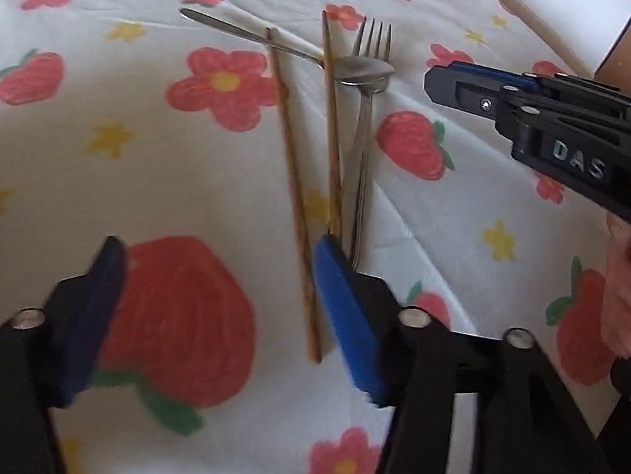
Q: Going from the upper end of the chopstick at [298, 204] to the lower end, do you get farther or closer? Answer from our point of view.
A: Closer.
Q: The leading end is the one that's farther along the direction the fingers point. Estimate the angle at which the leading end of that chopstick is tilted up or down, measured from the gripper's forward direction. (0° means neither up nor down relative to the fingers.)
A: Up by 39°.
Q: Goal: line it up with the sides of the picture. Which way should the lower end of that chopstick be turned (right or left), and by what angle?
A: Turn it left by 8°.
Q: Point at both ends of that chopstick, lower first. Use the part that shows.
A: [315, 364] and [272, 44]
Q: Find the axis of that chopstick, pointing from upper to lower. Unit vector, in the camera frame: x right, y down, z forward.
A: x=0.14, y=0.92, z=-0.36
